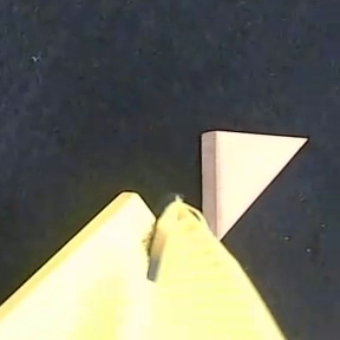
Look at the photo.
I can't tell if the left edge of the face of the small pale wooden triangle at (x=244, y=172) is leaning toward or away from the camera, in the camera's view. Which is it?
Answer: toward
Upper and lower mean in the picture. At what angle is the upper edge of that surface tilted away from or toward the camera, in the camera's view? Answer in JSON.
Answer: {"direction": "away", "degrees": 2}
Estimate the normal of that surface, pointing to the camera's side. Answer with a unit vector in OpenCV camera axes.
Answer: [0.63, -0.03, -0.78]
